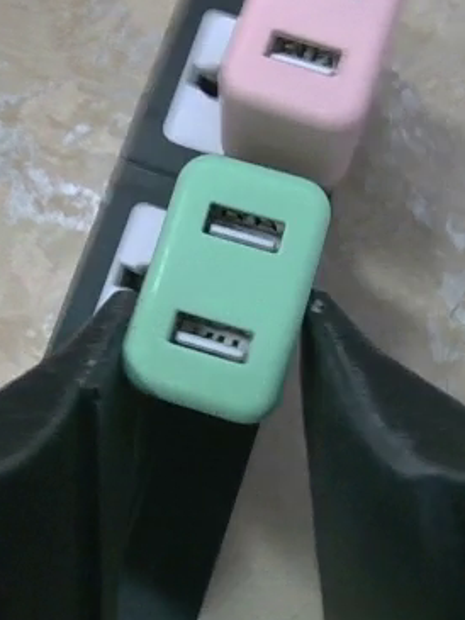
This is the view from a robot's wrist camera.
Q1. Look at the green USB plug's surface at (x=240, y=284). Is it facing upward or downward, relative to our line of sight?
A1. up

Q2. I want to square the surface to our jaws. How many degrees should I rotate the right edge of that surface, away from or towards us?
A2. turn it 1° towards us

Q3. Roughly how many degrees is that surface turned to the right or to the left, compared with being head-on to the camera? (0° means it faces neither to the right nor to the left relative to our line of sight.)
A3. 1° right

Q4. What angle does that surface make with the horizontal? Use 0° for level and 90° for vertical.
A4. 12°

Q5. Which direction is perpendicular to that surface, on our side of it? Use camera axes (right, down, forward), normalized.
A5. [0.01, -0.11, -0.99]

